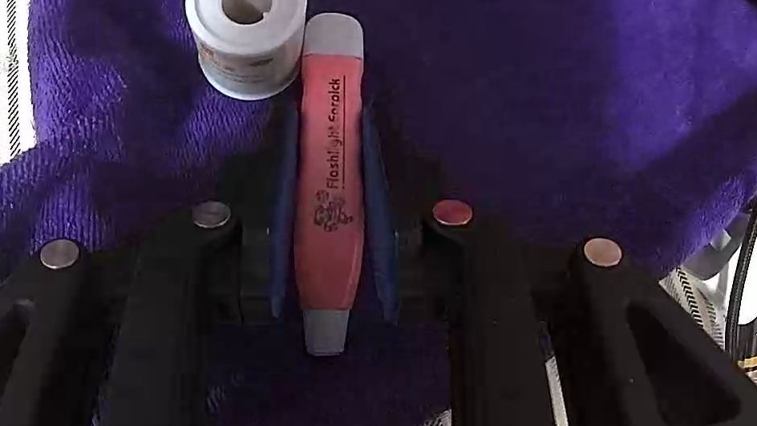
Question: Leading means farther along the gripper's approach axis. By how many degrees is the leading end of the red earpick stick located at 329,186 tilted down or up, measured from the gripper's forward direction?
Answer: 41 degrees up

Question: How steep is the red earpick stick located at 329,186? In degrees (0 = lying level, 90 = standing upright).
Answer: 3 degrees

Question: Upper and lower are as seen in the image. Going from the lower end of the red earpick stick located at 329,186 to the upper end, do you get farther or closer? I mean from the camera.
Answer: farther

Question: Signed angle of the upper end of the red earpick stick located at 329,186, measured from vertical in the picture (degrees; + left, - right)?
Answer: -2

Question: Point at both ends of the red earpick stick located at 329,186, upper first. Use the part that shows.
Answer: 333,13 and 324,357

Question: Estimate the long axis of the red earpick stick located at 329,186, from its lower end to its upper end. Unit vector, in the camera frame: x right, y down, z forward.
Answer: x=-0.01, y=-0.99, z=0.15

